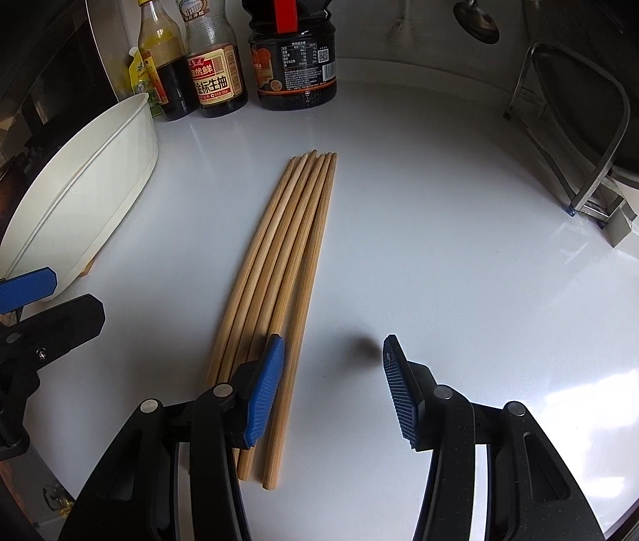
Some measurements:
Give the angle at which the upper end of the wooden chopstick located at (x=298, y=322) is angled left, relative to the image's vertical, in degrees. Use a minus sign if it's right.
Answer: -11
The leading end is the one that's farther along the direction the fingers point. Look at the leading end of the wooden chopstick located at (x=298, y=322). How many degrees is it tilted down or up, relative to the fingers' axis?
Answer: up by 49°
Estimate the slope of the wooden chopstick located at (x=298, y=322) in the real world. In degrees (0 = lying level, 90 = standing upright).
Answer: 0°
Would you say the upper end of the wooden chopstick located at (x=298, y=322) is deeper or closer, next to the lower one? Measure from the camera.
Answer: deeper
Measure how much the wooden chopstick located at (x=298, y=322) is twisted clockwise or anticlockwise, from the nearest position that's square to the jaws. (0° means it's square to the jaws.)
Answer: clockwise by 11°
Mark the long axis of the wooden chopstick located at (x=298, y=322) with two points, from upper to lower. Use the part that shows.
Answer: (x=336, y=153) and (x=269, y=489)
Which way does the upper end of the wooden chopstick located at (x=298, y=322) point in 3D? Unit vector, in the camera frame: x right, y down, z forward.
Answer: [0.17, -0.87, 0.47]
